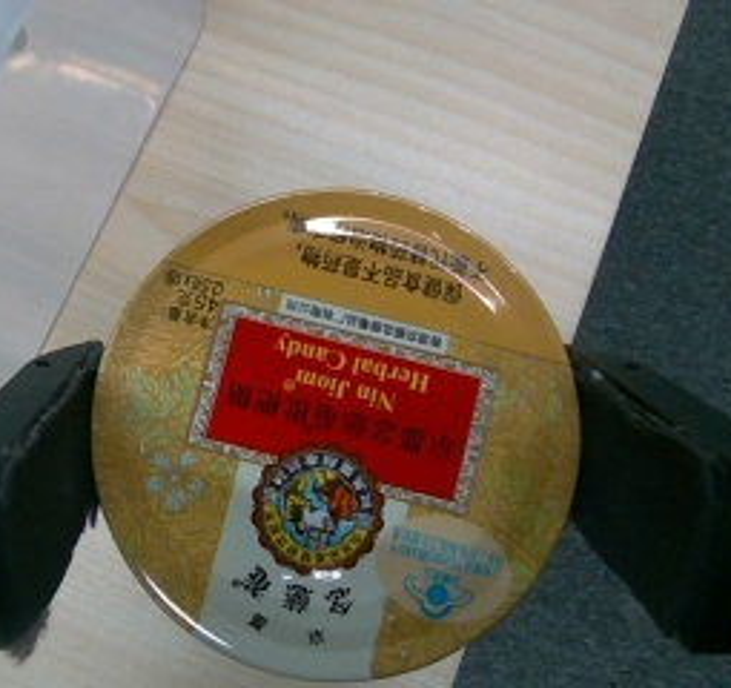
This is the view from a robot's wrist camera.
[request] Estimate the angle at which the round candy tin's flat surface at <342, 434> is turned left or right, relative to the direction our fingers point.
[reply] 1 deg left
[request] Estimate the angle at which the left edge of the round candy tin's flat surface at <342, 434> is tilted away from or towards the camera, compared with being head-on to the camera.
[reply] 6 deg towards
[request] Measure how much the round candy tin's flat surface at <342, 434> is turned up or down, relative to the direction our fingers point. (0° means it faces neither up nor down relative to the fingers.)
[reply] 23 deg up
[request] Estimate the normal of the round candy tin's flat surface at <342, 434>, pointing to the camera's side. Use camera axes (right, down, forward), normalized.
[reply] x=0.14, y=-0.08, z=-0.99
